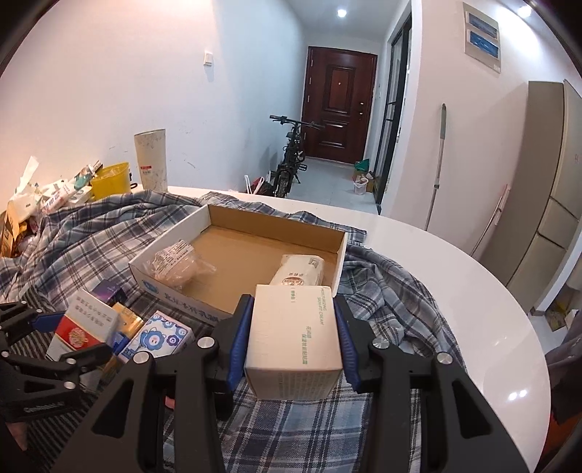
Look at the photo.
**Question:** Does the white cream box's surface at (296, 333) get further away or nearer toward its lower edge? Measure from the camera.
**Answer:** Nearer

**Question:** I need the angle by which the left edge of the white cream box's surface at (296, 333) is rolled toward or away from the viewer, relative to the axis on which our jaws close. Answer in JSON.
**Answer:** {"direction": "toward", "degrees": 1}

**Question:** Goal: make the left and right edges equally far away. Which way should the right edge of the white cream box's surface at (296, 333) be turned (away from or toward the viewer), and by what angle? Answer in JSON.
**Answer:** {"turn": "toward", "degrees": 3}

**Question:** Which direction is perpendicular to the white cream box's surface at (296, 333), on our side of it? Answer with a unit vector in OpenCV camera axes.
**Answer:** (0.02, -0.83, -0.56)

